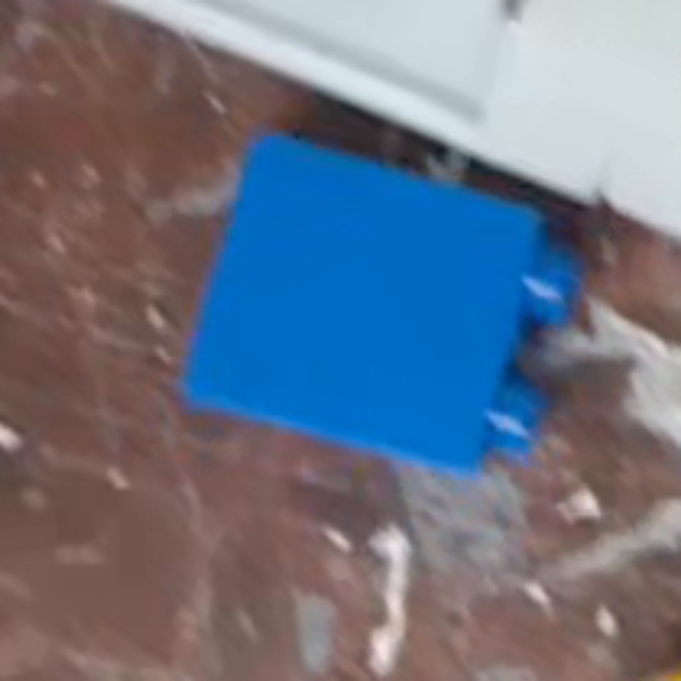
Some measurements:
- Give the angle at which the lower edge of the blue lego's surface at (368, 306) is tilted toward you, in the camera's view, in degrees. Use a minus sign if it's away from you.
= 0
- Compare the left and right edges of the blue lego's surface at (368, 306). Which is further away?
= The left edge
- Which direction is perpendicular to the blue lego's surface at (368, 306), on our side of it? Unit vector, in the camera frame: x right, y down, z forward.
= [-0.25, 0.02, -0.97]
